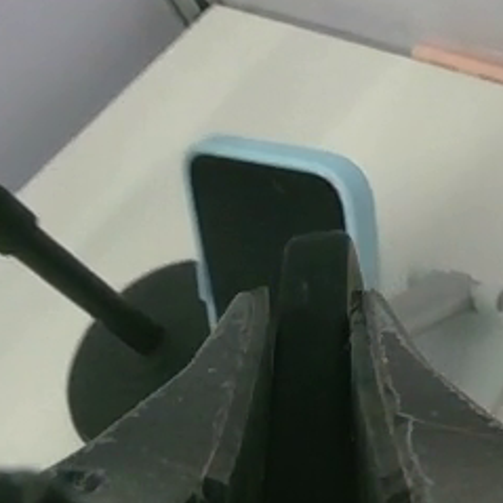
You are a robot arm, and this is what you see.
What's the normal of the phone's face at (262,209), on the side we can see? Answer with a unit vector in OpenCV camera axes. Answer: x=-0.69, y=0.40, z=-0.60
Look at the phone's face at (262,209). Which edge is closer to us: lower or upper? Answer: The upper edge.
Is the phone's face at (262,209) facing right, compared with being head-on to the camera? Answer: No.
